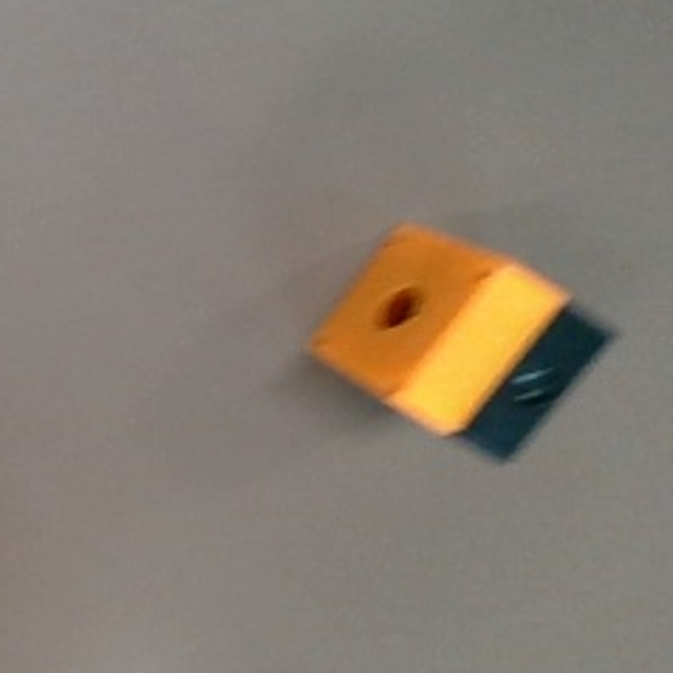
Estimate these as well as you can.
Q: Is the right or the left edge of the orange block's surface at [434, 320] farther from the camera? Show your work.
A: Normal (right, down, forward): x=-0.68, y=-0.46, z=-0.57
Result: Left
